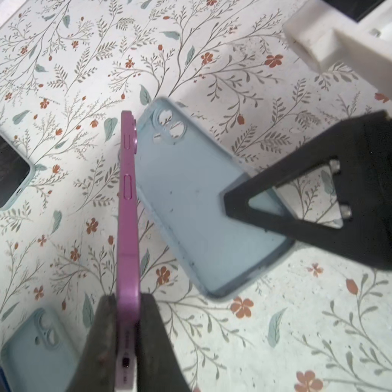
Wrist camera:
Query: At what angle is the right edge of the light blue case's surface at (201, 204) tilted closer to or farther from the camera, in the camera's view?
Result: 0°
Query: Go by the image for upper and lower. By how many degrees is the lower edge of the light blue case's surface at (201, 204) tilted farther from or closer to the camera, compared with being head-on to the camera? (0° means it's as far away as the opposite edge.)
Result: Closer by 9°
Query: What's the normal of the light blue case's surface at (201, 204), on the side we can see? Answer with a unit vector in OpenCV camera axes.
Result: (-0.03, -0.18, -0.98)
